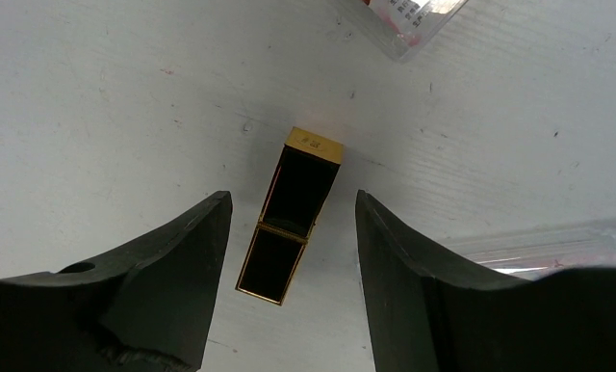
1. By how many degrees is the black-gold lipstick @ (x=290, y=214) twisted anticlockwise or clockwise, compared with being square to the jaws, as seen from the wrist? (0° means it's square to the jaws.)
Clockwise by 20°
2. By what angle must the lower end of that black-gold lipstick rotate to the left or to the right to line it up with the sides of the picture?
Turn it to the right by 20°
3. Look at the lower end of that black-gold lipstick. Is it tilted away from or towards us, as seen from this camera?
Away from us
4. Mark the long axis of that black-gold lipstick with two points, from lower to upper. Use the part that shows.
(x=259, y=298) and (x=319, y=136)
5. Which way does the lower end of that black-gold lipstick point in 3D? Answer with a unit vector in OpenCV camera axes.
[-0.32, 0.83, 0.45]
